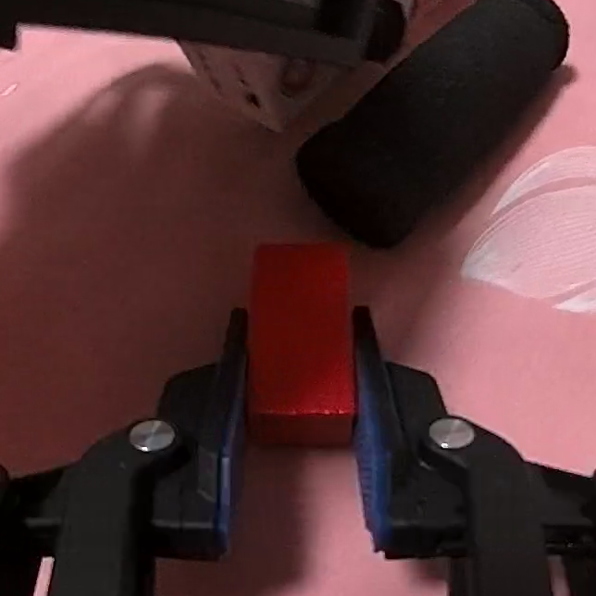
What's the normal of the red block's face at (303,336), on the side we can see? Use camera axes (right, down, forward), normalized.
x=-0.05, y=-0.53, z=-0.85
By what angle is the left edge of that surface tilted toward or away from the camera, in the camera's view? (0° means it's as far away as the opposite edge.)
3 degrees away from the camera.
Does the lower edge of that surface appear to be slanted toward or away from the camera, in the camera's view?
Toward the camera.
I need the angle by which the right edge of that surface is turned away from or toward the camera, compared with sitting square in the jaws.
3 degrees toward the camera.
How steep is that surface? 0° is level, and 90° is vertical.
8 degrees.
